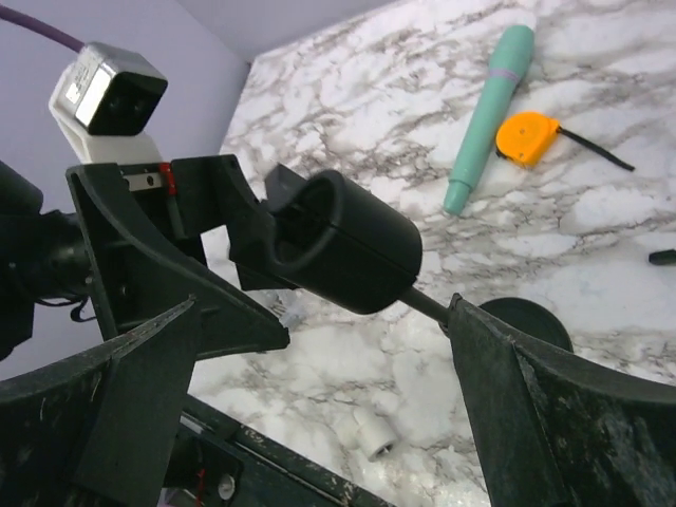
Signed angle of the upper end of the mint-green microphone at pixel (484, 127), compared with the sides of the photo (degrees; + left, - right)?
-21

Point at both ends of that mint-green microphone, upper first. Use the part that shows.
(524, 25) and (450, 214)

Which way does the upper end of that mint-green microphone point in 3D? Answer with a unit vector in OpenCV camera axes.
[0.37, -0.93, 0.04]

